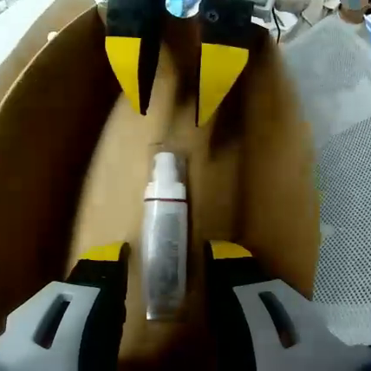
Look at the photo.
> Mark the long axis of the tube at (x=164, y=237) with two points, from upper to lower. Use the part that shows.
(x=166, y=152) and (x=163, y=320)
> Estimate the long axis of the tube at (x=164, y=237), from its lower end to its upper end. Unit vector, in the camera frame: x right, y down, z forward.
x=-0.03, y=-0.93, z=0.36
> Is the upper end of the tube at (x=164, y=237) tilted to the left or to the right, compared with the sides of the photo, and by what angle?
1° to the right.
